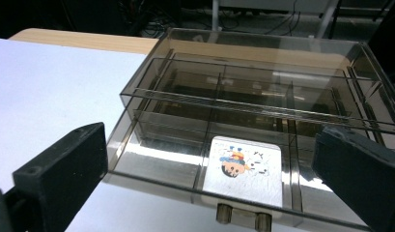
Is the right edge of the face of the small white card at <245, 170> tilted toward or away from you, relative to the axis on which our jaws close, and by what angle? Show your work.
Normal (right, down, forward): x=-0.02, y=-0.65, z=-0.76
Line between the fingertips: x=1.00, y=0.01, z=0.04
Result: Toward me by 3 degrees.
